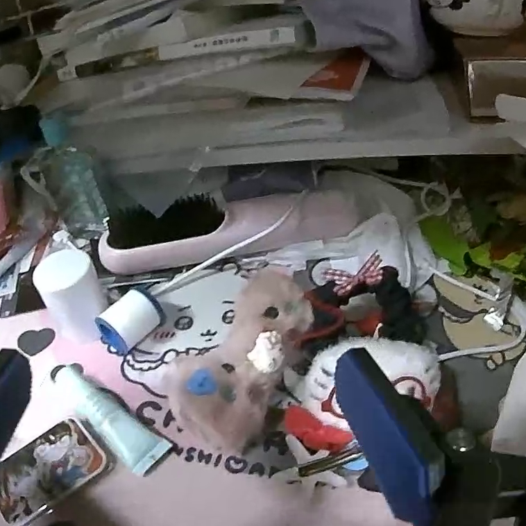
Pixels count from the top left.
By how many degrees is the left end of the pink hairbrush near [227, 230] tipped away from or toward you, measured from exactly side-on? 3° toward me
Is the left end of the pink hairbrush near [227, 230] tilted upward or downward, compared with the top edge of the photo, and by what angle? 9° downward
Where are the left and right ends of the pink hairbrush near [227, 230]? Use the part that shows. [98, 251] and [356, 209]
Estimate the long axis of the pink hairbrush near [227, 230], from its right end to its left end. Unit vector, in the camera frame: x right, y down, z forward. x=-0.98, y=0.16, z=-0.12
